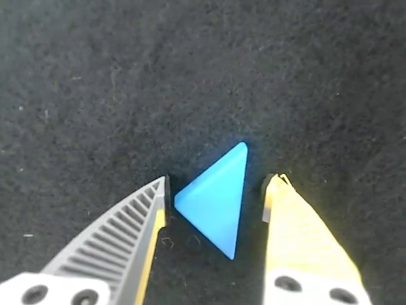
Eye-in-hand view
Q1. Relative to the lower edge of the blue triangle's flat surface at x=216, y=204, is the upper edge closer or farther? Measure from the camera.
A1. closer

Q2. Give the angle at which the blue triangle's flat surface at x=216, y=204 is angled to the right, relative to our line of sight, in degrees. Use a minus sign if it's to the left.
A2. 5

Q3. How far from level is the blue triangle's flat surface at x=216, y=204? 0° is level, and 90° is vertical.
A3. 4°

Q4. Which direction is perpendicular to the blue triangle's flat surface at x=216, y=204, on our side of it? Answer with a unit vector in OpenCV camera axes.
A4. x=0.04, y=0.32, z=-0.95

